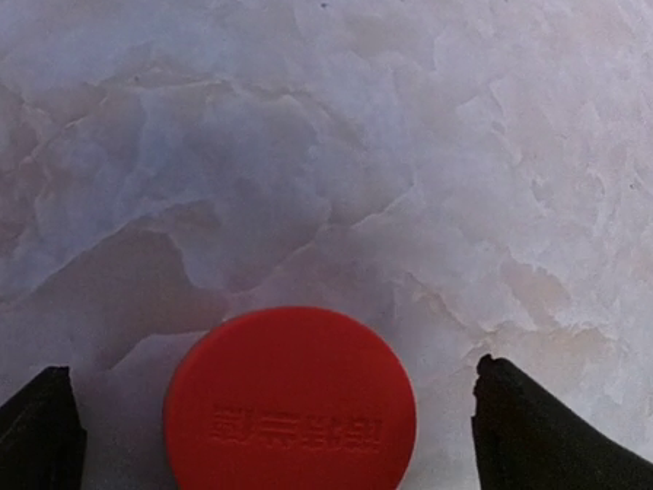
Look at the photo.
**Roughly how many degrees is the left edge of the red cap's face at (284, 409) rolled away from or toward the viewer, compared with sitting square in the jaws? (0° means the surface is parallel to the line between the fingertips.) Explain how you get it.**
Normal (right, down, forward): x=0.28, y=-0.19, z=-0.94
Line between the fingertips: x=0.99, y=-0.03, z=0.10
Result: toward the viewer by 11 degrees

